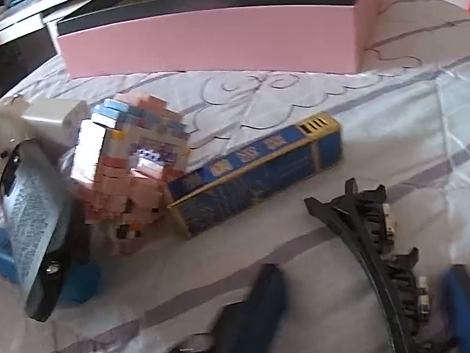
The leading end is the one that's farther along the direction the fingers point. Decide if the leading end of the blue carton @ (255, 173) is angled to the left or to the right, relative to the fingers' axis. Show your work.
Ends: right (342, 130); left (171, 219)
Axis, left to right (right, down, forward): x=0.89, y=-0.45, z=0.10
Fingers: x=0.33, y=-0.24, z=0.91
Result: right

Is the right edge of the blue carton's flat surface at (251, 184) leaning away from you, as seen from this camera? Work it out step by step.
Normal (right, down, forward): x=0.31, y=0.46, z=-0.83
Result: yes

